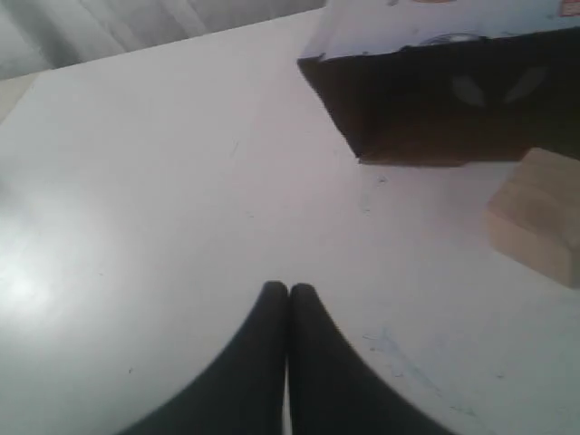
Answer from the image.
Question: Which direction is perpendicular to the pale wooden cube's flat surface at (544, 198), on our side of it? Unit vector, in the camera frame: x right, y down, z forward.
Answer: x=-0.46, y=-0.50, z=-0.73

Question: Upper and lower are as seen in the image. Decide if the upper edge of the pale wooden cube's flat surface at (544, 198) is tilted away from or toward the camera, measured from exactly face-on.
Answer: away from the camera

